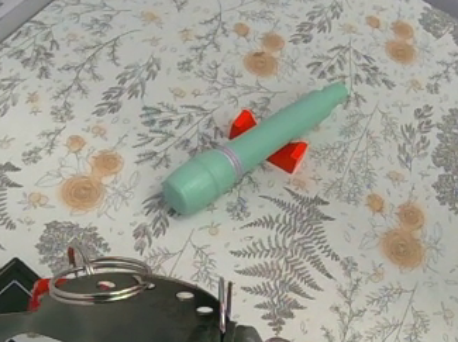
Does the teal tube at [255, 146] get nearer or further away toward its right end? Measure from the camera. further away
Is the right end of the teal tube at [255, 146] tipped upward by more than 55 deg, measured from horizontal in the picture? no
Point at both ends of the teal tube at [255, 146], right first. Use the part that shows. [346, 88] and [167, 201]
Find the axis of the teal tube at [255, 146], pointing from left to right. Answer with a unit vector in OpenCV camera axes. [0.71, -0.46, 0.53]
